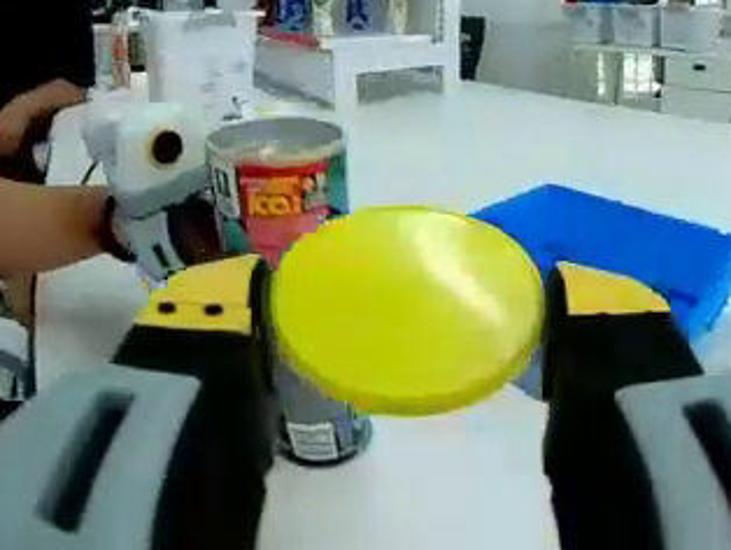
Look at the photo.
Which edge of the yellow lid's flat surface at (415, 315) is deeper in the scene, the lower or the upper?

upper

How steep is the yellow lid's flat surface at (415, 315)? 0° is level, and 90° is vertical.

25 degrees

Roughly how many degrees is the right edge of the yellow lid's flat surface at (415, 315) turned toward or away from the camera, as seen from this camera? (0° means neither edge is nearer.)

toward by 1 degree

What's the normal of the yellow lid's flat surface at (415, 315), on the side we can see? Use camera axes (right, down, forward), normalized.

[-0.08, -0.54, -0.84]

